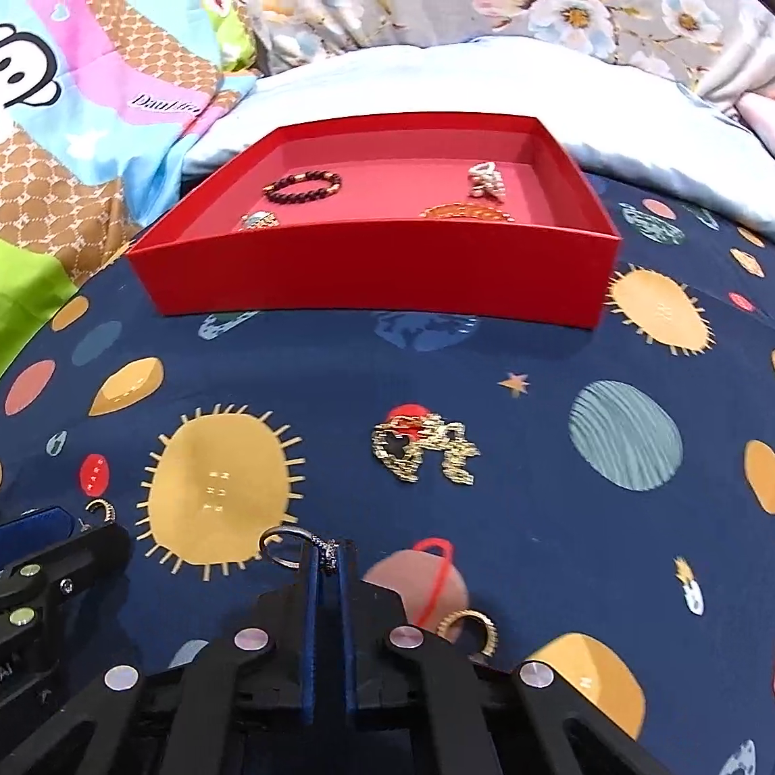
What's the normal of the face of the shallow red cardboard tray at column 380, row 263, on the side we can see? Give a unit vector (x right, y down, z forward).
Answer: [-0.18, 0.76, -0.62]
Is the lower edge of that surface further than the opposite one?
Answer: yes
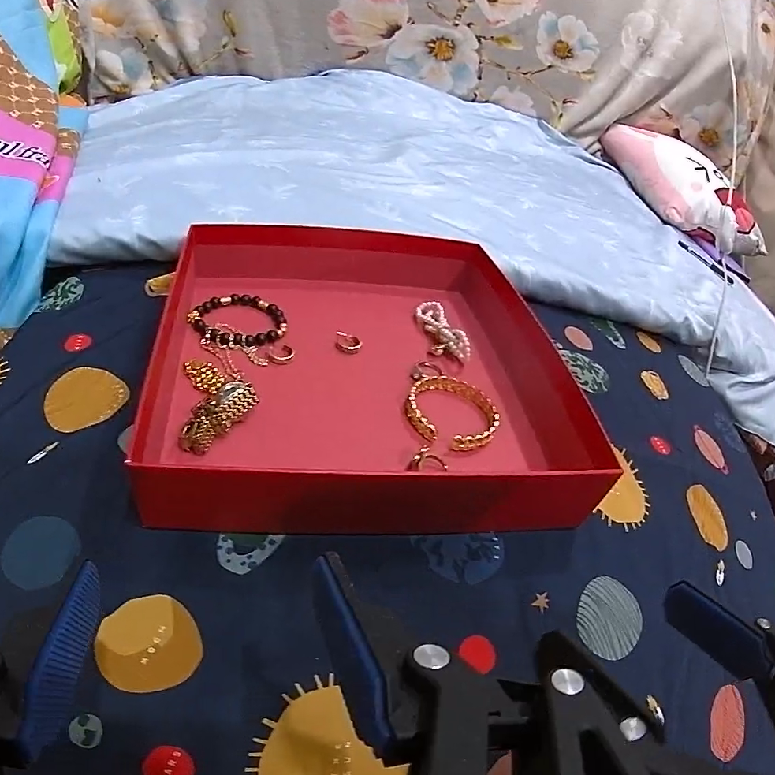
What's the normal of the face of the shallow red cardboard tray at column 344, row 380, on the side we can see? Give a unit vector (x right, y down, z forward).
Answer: [0.22, -0.73, -0.64]
